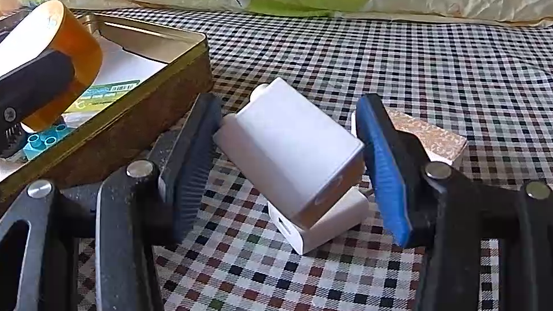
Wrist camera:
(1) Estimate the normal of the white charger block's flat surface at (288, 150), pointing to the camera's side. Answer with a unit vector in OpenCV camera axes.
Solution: x=-0.23, y=-0.28, z=-0.93
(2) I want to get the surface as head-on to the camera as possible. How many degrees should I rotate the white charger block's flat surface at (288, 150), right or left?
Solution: Turn it right by 12°.
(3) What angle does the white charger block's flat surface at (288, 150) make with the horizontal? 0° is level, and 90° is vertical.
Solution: 31°.
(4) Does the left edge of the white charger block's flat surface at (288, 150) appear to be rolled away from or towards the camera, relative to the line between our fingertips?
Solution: Away from the camera.
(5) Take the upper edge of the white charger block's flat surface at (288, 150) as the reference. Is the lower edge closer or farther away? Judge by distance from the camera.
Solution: Closer.
